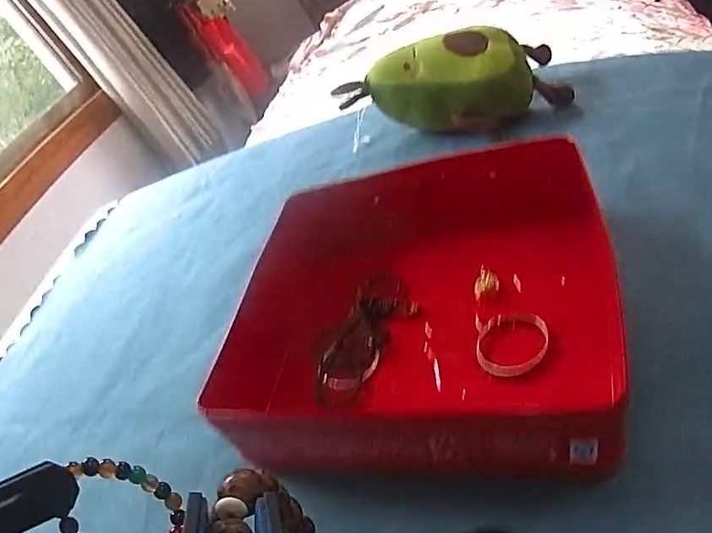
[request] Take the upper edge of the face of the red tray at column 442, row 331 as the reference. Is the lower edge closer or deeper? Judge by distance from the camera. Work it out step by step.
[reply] Normal (right, down, forward): x=-0.38, y=-0.72, z=-0.59
Result: closer
